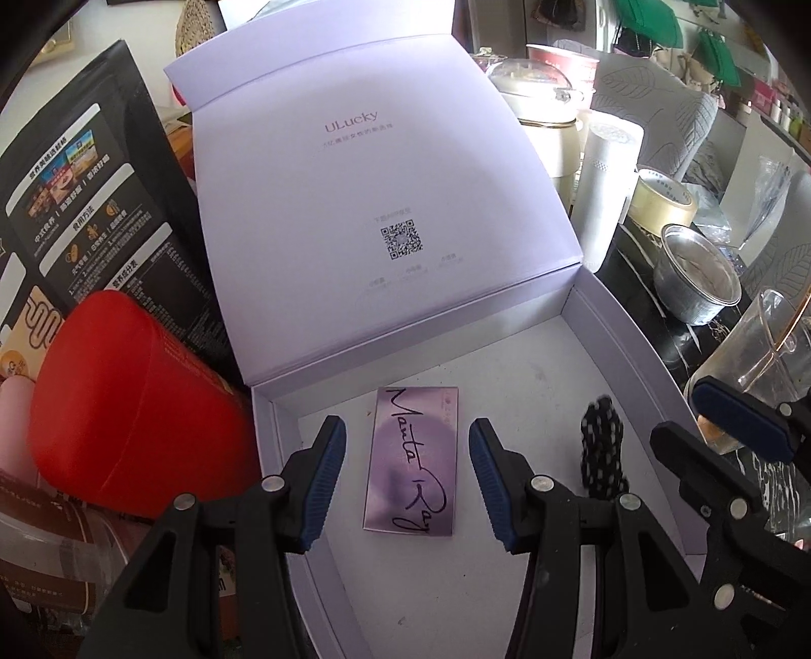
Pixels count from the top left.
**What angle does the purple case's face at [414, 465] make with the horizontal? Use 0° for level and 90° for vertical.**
1°

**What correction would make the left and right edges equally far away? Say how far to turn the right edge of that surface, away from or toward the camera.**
Turn it away from the camera by 6°

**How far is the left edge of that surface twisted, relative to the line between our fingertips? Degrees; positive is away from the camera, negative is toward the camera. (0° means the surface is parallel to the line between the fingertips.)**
8

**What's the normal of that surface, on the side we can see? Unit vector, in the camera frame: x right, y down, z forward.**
[-0.12, -0.54, -0.83]

